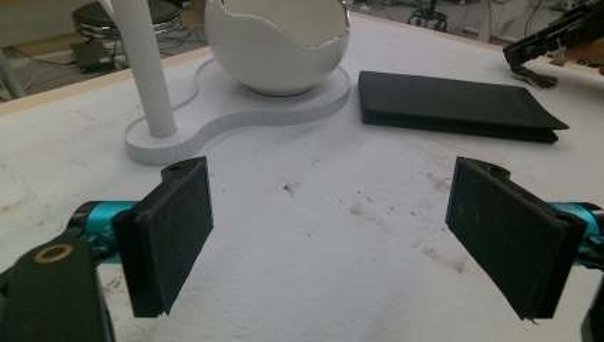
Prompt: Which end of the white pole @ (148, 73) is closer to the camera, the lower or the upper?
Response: The upper end

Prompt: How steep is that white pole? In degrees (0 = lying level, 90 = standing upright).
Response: 88°

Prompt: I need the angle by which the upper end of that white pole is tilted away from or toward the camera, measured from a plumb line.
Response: 2° away from the camera

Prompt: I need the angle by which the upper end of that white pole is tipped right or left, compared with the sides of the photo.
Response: 15° left

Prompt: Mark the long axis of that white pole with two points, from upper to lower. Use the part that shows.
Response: (128, 0) and (165, 136)

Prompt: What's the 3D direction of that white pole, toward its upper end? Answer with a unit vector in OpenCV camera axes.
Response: x=0.04, y=-0.79, z=-0.62

